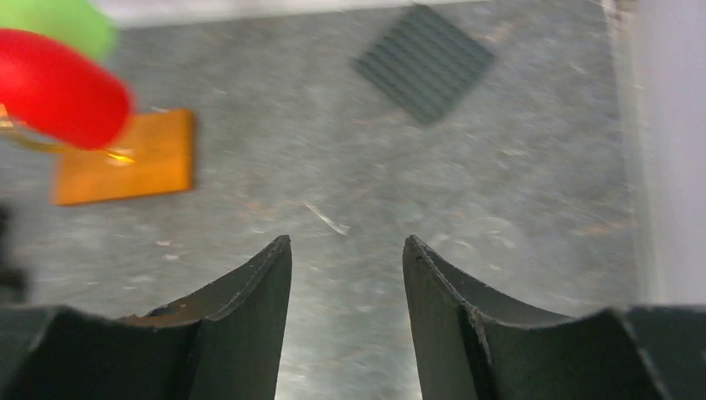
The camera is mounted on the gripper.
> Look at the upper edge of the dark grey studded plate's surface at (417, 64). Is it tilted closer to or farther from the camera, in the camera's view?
Farther
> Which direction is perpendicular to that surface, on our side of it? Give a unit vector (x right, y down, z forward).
(-0.17, -0.19, -0.97)
